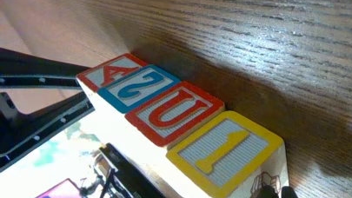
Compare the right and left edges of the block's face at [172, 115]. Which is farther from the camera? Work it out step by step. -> Normal (right, down, forward): x=-0.24, y=-0.82, z=-0.52
Result: Left
